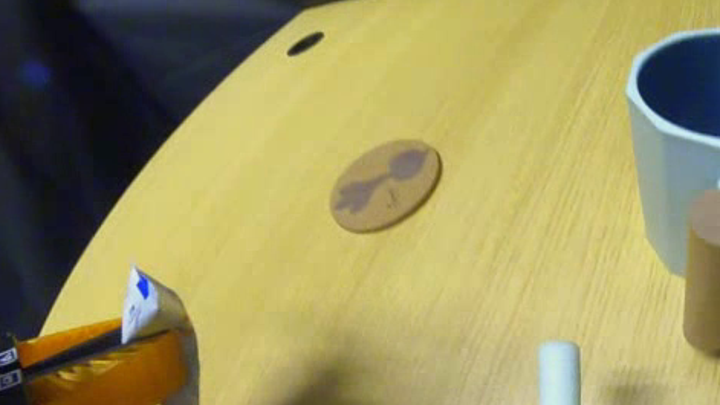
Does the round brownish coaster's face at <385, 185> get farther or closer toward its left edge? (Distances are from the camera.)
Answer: farther
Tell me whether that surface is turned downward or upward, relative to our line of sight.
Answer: upward
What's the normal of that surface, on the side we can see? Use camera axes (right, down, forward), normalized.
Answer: [-0.50, -0.61, -0.62]
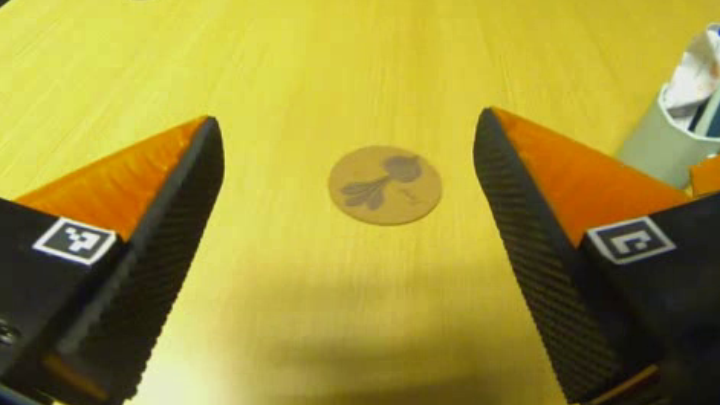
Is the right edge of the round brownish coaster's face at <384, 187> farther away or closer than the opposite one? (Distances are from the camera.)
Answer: farther away
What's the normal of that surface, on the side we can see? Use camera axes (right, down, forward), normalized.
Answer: [0.13, -0.51, -0.85]
